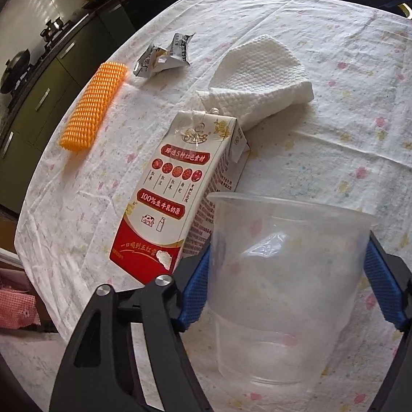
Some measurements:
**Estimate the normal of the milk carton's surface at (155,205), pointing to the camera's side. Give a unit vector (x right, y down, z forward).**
[-0.36, -0.33, -0.87]

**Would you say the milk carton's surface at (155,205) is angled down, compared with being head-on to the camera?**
No.

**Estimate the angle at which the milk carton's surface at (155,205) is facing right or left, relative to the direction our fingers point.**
Left by 3°.

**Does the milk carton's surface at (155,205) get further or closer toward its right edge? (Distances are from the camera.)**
Closer.

